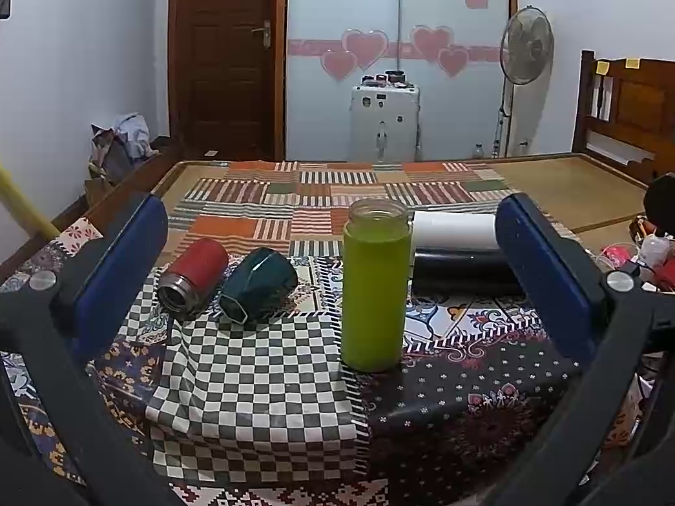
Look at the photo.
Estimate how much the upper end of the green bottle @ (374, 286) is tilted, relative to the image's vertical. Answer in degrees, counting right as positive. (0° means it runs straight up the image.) 4
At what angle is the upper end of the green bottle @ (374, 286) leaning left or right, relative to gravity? 0°
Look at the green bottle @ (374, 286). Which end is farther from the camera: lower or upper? lower
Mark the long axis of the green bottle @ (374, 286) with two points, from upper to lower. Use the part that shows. (379, 198) and (368, 372)
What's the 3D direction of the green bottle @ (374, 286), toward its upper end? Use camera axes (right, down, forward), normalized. x=0.02, y=-0.91, z=-0.42
